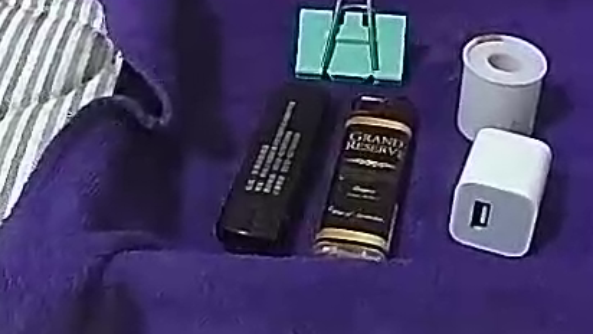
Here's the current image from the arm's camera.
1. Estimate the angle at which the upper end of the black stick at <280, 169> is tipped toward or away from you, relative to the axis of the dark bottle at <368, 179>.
Toward me by 1 degree.
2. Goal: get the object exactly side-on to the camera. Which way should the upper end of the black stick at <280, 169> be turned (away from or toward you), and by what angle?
Turn it toward me by 45 degrees.
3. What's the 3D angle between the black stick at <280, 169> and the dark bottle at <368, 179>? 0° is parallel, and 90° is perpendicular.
4 degrees.
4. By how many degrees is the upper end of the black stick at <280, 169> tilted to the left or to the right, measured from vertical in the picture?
To the right by 24 degrees.
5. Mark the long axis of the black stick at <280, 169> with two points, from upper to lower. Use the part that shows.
<318, 82> and <243, 255>
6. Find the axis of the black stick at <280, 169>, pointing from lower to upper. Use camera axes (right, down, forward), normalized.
[0.27, -0.65, 0.71]
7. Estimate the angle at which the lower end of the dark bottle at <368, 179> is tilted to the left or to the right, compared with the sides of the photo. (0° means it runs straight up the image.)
To the left by 12 degrees.
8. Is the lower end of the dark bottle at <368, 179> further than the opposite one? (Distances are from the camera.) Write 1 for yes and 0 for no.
0
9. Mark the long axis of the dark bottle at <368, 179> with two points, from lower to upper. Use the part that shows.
<351, 261> and <386, 98>
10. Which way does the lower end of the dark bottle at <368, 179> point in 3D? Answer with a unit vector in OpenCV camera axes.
[-0.20, 0.66, -0.72]
